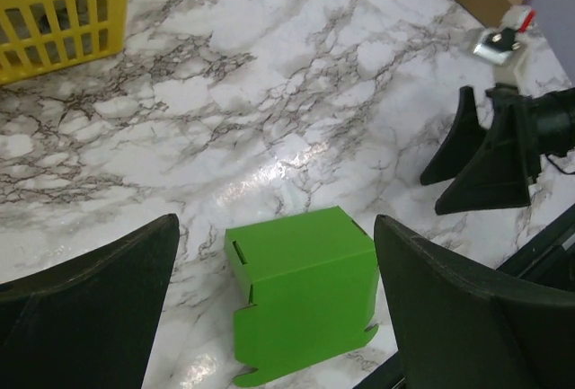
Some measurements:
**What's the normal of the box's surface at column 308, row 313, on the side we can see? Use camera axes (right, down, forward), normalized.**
[0.38, 0.41, -0.83]

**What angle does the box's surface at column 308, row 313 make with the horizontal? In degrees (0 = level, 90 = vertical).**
35 degrees.

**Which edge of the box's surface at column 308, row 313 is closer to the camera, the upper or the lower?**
The upper edge.

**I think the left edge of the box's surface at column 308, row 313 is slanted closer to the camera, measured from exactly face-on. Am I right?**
Yes.

